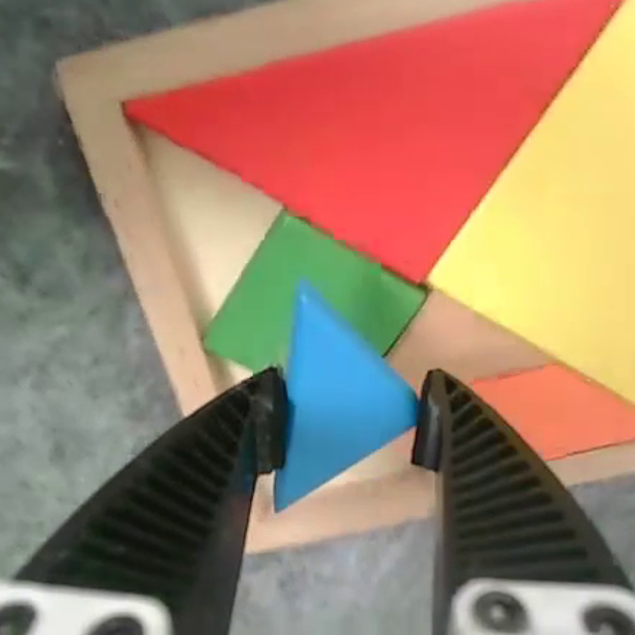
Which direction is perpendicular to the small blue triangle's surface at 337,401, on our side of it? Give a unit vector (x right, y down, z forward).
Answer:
[-0.05, 0.08, -1.00]
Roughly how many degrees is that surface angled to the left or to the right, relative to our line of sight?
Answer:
Left by 1°
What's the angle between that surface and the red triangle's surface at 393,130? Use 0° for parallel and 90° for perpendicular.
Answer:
20°
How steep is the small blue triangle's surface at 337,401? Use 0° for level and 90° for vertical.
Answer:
21°
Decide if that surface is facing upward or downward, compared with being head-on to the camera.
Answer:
Down
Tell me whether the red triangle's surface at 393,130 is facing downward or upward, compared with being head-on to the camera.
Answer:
Down
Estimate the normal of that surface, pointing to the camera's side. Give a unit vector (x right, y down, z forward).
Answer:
[0.01, 0.41, -0.91]
